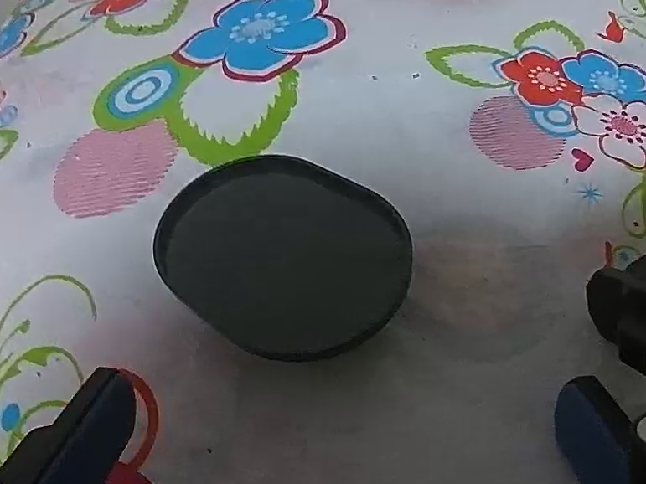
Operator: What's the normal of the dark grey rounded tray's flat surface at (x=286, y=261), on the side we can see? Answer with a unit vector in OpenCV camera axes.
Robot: [-0.21, -0.54, -0.82]
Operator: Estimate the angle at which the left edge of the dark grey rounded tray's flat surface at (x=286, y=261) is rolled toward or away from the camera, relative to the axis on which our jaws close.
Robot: away by 11°
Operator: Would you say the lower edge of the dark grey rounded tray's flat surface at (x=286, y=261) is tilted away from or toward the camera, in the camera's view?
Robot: toward
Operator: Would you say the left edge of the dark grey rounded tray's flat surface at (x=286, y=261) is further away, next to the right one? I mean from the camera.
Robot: yes
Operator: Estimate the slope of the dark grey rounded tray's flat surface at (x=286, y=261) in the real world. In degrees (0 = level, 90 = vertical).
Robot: 6°
